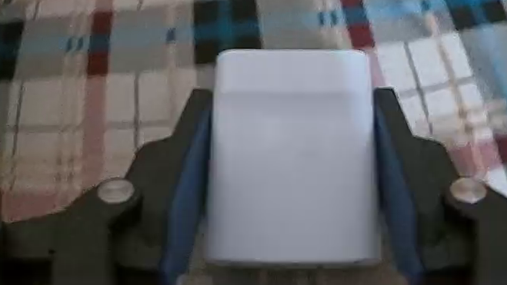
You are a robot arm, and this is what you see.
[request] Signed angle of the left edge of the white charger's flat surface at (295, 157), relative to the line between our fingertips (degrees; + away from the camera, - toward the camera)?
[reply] 1
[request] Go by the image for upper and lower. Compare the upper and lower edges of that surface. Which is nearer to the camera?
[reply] Lower
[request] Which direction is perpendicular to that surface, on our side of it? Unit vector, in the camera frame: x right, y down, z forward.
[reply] (-0.08, -0.29, -0.95)
